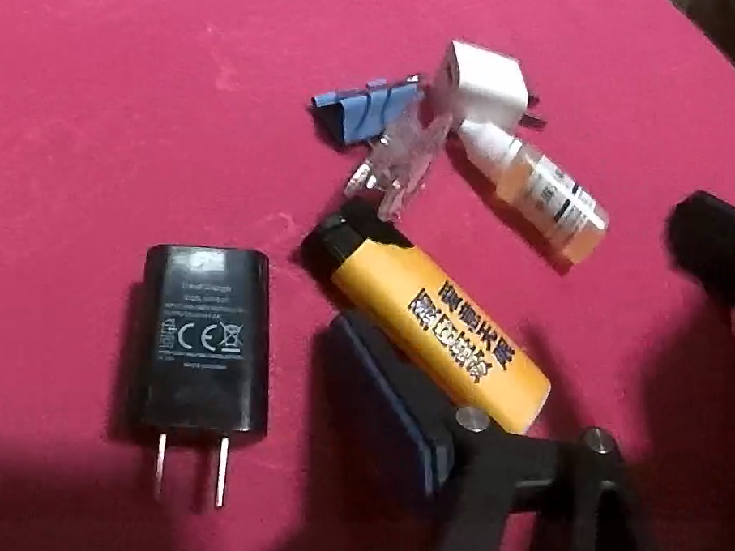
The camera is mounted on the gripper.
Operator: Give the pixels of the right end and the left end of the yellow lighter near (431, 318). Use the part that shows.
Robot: (536, 418) and (320, 220)
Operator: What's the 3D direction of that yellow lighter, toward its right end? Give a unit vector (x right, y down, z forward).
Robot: (0.75, 0.65, -0.09)
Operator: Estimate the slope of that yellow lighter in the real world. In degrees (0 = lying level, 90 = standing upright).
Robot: 1 degree
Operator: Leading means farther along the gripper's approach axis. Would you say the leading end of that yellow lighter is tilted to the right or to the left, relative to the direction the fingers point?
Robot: to the left
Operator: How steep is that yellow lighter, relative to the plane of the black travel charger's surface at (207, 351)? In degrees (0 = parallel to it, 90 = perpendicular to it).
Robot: 2 degrees
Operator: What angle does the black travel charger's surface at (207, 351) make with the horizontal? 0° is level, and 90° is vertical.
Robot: 1 degree
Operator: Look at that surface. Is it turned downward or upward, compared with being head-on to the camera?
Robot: upward
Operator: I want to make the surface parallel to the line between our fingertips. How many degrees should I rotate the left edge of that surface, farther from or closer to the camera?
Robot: turn it 3 degrees closer to the camera
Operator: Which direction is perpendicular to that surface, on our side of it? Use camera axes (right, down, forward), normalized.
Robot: (0.33, -0.43, -0.84)
